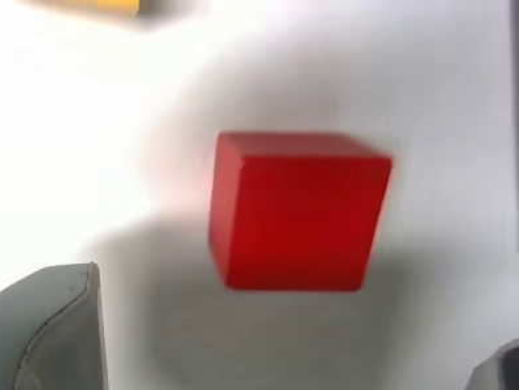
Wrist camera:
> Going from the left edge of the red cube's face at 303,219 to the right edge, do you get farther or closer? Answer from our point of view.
farther
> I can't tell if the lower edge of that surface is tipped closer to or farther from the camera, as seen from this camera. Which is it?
farther
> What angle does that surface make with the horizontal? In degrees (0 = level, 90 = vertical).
1°
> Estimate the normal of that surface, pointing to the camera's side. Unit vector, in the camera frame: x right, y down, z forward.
(0.23, 0.28, -0.93)
